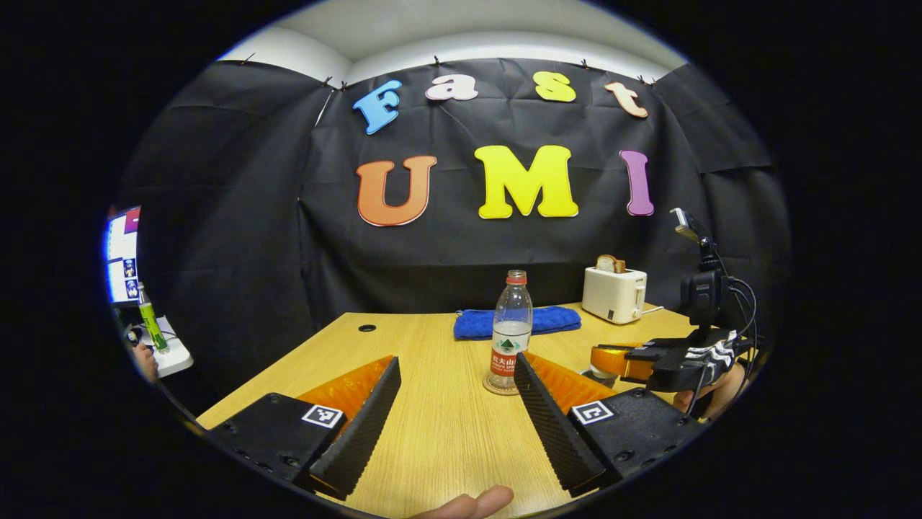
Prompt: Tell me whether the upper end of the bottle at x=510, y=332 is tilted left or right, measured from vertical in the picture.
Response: right

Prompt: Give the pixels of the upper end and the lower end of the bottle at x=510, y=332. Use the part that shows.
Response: x=520, y=270 and x=495, y=393

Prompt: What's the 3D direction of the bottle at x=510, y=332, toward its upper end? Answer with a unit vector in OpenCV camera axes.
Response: x=0.11, y=-0.99, z=-0.02

